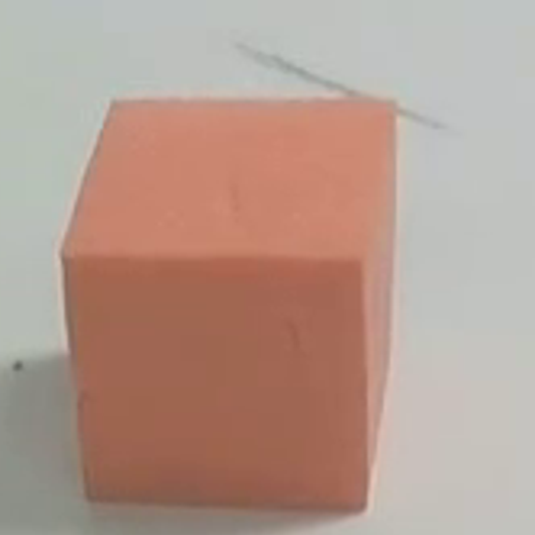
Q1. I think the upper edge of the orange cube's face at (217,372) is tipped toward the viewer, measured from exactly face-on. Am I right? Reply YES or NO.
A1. YES

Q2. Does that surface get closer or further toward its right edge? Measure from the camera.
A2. Closer.

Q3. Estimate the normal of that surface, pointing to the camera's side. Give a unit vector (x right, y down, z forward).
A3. [-0.13, 0.59, -0.80]

